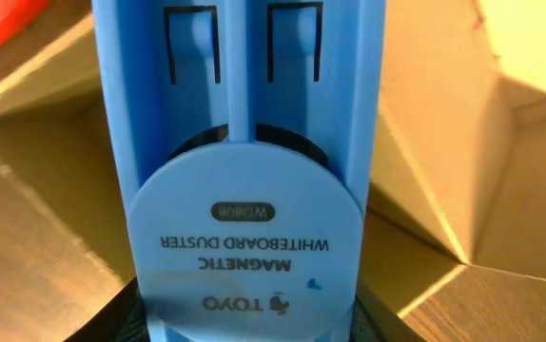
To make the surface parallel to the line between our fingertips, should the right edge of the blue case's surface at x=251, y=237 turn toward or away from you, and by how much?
Turn it 3 degrees away from me.
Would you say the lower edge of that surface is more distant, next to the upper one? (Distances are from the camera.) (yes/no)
Yes.
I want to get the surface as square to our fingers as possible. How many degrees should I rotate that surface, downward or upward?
Turn it 8 degrees down.
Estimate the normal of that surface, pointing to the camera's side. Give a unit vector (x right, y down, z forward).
(0.01, 0.28, -0.96)
